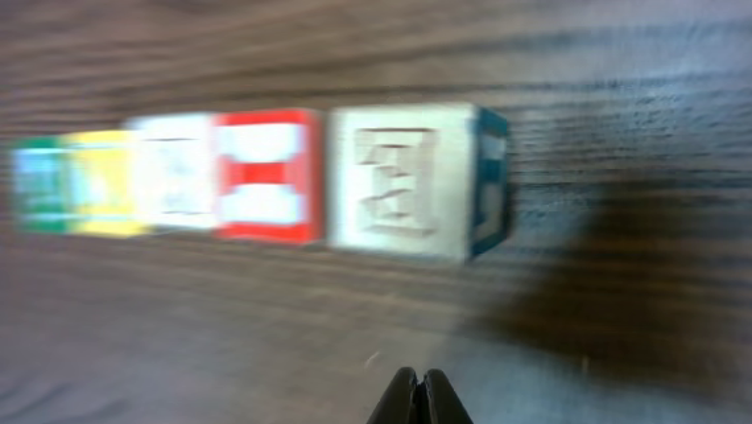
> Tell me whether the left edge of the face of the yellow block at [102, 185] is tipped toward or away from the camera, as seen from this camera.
Away
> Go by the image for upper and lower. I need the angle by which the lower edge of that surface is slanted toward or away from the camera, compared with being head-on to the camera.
5 deg away
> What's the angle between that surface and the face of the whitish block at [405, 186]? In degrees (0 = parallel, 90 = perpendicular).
2 deg
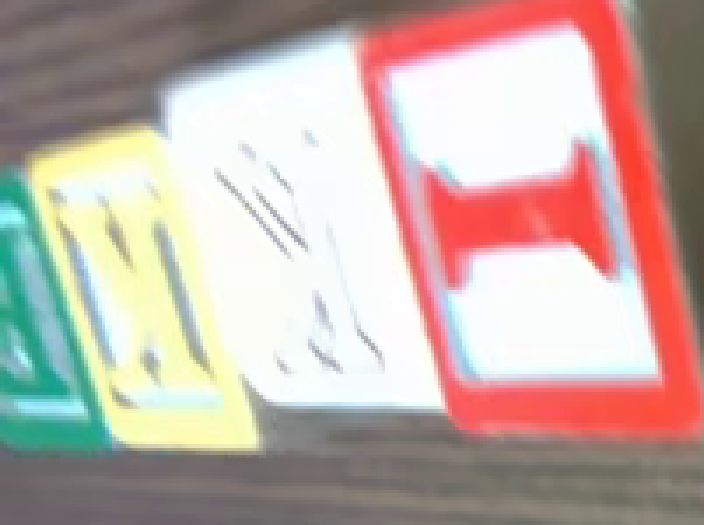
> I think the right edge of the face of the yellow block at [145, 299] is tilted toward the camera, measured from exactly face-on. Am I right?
Yep
